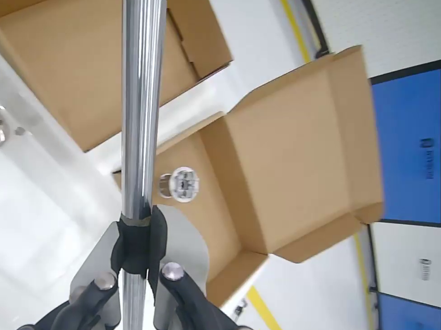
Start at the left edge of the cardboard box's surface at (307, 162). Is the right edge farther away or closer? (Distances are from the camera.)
Farther away
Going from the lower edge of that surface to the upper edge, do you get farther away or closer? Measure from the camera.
Closer
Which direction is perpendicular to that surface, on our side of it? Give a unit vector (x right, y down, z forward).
x=0.38, y=0.20, z=-0.90
